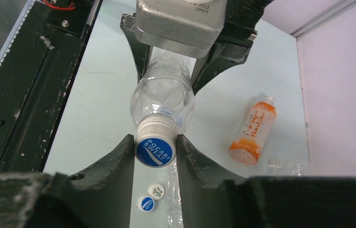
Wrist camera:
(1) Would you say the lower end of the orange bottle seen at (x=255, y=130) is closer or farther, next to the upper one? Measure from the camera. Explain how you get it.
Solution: Ends: lower (x=242, y=162); upper (x=270, y=97)
Axis, upper to lower (right, down, forward): [-0.49, 0.69, -0.53]
Result: Closer.
